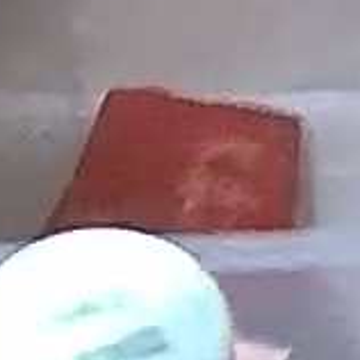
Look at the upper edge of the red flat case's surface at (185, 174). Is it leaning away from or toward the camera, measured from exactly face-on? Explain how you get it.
Normal (right, down, forward): [0.15, -0.83, -0.54]
Result: away
